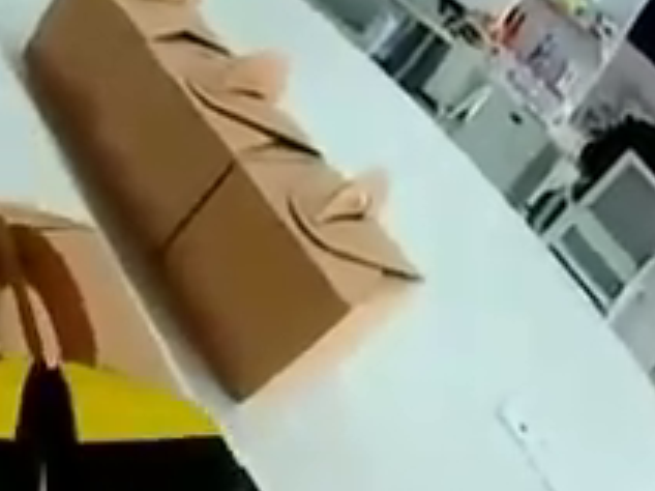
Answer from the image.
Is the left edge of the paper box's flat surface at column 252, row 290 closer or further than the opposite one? Further
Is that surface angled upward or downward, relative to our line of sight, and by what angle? Downward by 7°
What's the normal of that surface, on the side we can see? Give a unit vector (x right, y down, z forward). (-0.49, 0.06, -0.87)
